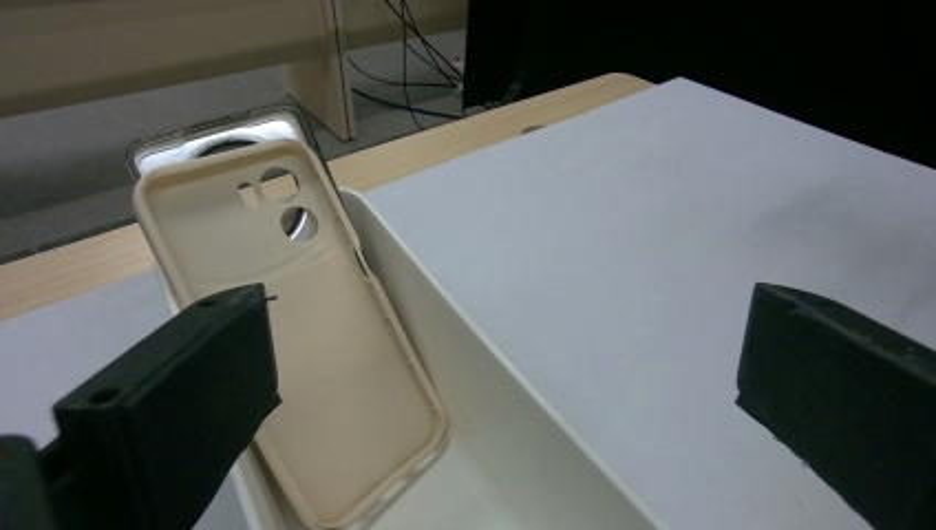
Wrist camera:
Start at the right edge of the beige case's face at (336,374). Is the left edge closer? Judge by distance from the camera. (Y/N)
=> Y
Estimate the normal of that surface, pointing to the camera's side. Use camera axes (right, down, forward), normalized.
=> x=0.49, y=-0.18, z=-0.85
